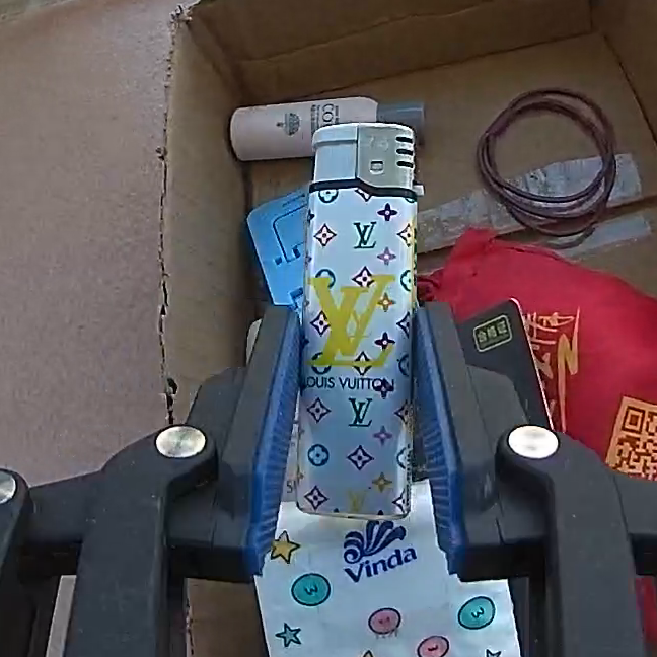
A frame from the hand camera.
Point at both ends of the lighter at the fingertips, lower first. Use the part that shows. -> [355, 514] and [362, 123]
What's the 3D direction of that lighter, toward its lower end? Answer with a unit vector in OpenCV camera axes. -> (-0.03, 1.00, -0.06)
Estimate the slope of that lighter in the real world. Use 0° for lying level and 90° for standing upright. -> 12°.
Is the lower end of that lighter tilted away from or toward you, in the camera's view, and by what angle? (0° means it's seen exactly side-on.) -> Toward by 5°.
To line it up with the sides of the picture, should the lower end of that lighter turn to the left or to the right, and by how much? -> Turn it right by 1°.
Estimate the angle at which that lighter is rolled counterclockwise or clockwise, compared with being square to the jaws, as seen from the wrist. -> CW by 1°.
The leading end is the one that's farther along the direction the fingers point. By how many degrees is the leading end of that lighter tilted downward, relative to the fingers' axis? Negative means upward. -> -56
